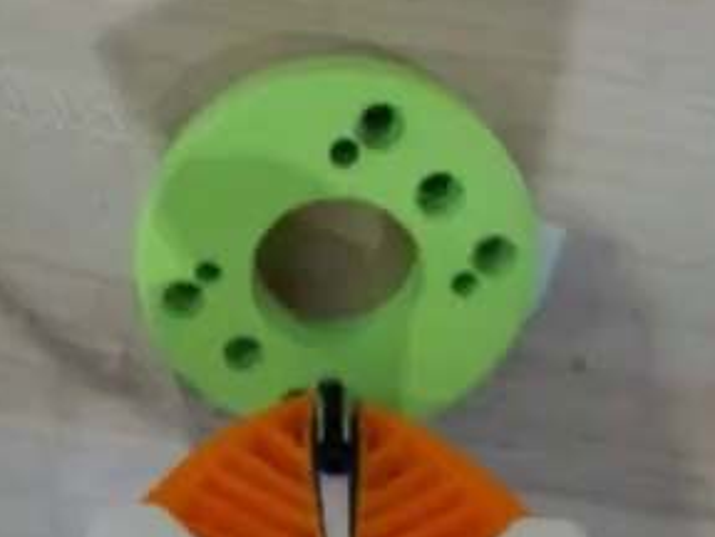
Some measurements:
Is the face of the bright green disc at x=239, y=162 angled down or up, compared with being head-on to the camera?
down
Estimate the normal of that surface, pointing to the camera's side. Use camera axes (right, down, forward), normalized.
x=0.04, y=0.40, z=-0.91
